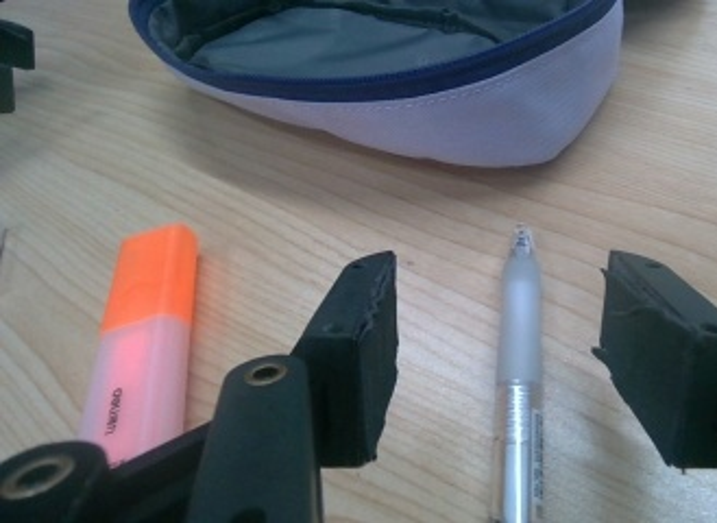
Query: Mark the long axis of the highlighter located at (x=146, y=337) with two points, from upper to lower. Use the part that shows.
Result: (x=165, y=222) and (x=124, y=464)
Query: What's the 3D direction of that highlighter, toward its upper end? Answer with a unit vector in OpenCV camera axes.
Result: [-0.13, -0.74, 0.66]
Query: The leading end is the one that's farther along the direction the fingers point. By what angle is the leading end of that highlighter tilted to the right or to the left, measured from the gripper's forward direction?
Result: Left by 18°.
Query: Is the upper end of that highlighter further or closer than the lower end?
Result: Further.
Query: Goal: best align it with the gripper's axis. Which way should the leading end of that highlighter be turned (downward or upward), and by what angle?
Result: Turn it down by 32°.
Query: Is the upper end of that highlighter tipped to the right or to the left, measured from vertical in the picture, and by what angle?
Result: Right by 10°.
